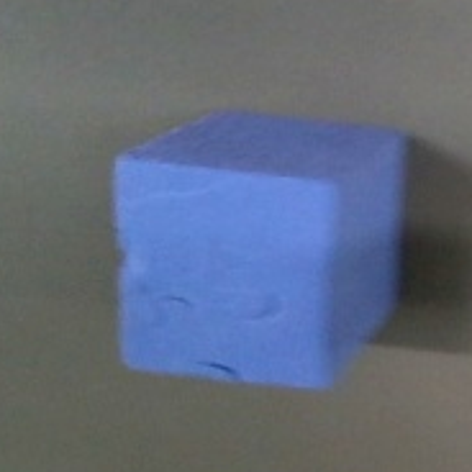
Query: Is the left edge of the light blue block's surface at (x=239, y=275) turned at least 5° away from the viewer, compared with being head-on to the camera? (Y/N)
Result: Y
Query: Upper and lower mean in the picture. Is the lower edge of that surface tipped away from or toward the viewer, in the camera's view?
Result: Away.
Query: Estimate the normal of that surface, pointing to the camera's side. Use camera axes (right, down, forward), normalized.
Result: [-0.40, 0.32, -0.86]
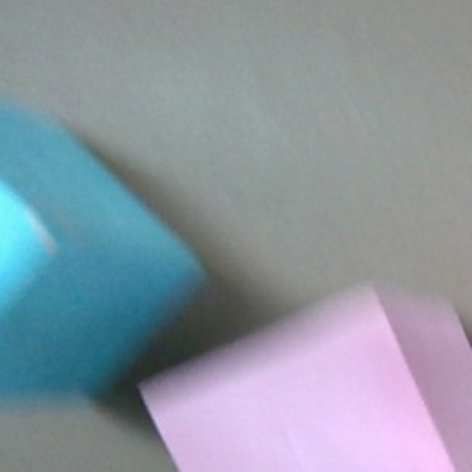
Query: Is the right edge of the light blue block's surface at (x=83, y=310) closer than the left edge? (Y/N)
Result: N
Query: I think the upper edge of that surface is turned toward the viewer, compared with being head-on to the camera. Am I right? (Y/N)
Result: Y
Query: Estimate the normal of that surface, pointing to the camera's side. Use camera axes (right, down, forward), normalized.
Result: [0.59, 0.66, -0.47]
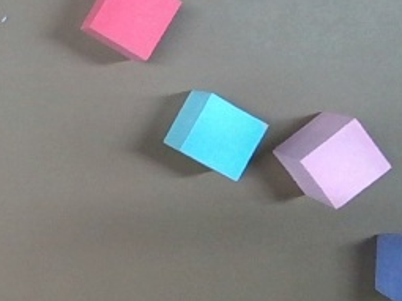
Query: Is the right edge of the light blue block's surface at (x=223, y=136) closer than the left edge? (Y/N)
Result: N
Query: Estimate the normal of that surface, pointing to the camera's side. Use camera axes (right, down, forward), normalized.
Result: [0.32, 0.15, -0.94]
